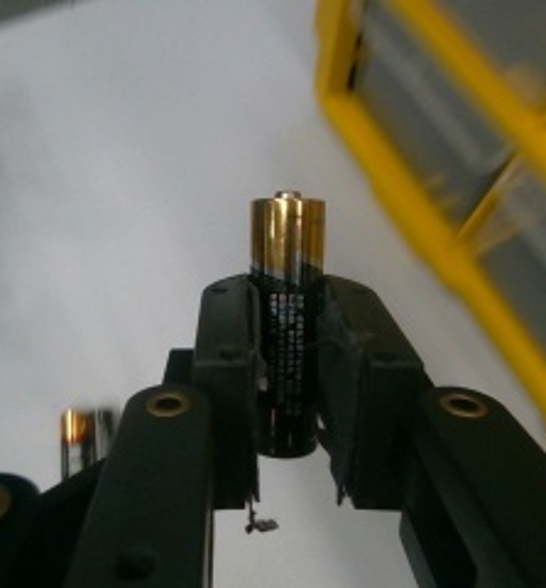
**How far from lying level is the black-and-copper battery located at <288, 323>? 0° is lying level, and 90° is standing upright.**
33 deg.

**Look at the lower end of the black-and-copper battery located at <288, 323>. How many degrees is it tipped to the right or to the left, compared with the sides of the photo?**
1 deg right.

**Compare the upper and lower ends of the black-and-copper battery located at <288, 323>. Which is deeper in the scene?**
Lower.

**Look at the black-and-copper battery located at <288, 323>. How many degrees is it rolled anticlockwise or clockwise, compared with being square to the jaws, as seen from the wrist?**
3 deg anticlockwise.

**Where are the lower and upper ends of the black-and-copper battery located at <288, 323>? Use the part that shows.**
<290, 457> and <286, 192>

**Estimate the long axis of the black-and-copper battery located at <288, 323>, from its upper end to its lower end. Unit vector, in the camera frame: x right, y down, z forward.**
[0.02, 0.98, 0.19]

